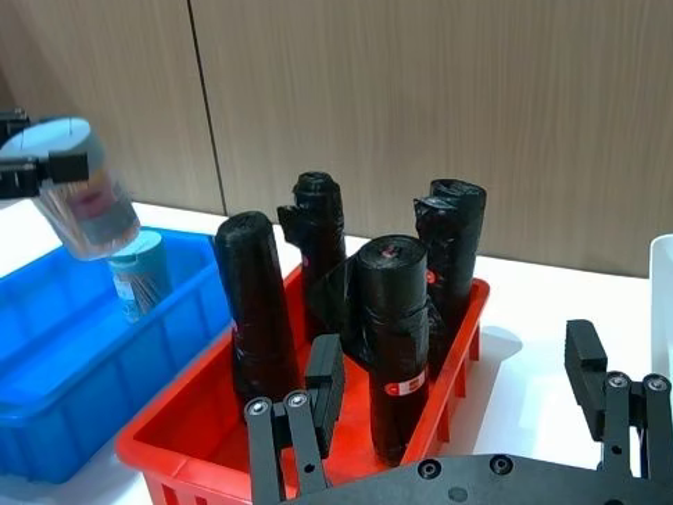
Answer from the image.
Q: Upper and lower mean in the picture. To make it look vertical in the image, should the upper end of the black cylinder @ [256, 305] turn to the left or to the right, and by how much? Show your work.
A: Ends: upper [240, 213]; lower [273, 401]
Result: turn it 10 degrees right
